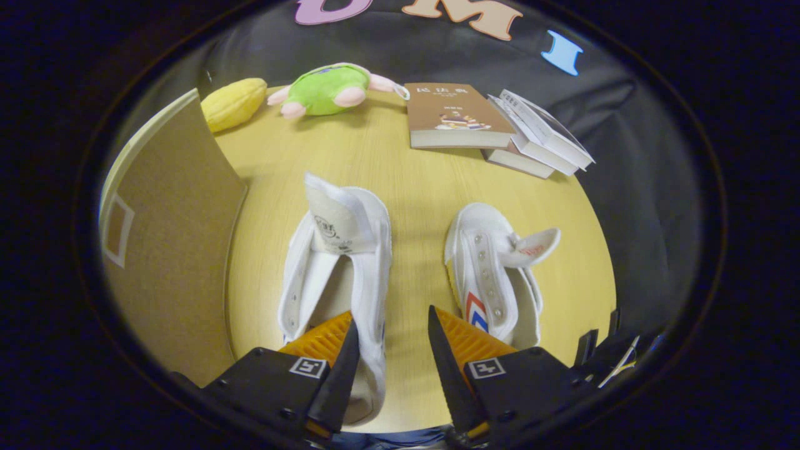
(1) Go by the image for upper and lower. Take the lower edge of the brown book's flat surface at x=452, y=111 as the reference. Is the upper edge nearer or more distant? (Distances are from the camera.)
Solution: more distant
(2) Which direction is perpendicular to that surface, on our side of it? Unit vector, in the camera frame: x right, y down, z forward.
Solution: [-0.08, -0.47, -0.88]
